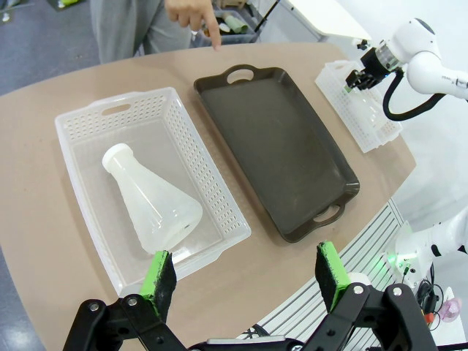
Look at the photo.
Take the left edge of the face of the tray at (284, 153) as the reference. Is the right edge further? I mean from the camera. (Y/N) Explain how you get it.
Normal (right, down, forward): (0.37, -0.39, -0.84)
Result: Y
